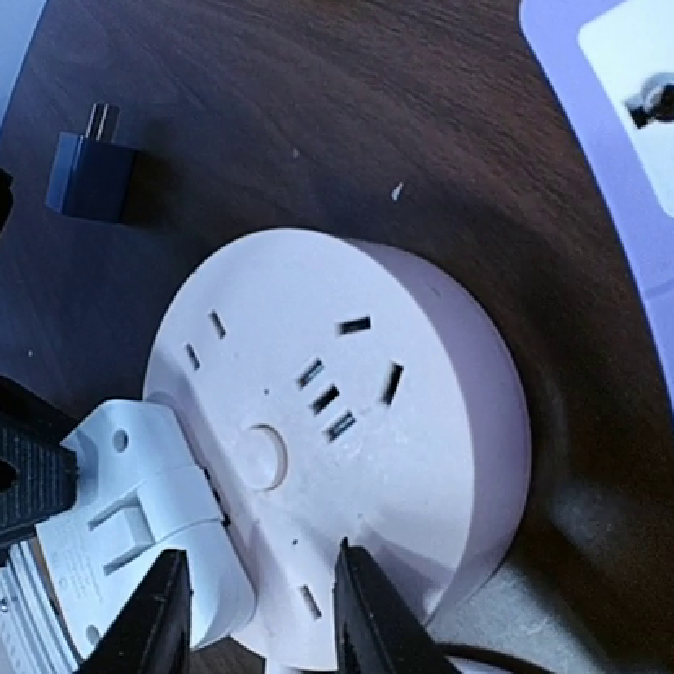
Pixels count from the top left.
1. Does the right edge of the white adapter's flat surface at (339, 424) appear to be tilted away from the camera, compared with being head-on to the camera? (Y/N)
N
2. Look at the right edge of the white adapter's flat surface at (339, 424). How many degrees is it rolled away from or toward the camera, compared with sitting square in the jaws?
Toward the camera by 46 degrees.
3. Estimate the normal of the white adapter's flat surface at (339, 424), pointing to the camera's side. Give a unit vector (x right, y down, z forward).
[-0.62, -0.02, -0.79]
